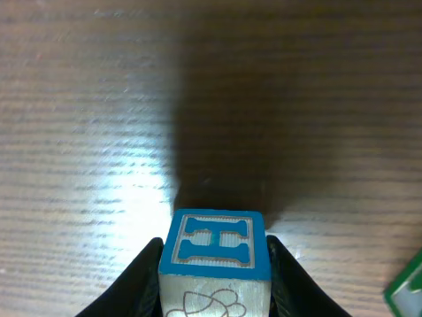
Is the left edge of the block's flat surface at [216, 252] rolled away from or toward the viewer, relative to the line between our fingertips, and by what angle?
Toward by 2 degrees.
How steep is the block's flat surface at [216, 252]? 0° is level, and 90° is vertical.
78 degrees.
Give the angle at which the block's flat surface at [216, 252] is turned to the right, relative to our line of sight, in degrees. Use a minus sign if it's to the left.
4
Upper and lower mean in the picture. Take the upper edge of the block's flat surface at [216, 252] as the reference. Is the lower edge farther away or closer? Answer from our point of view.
Closer.
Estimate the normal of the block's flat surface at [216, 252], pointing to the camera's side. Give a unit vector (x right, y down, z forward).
(0.04, -0.86, -0.51)
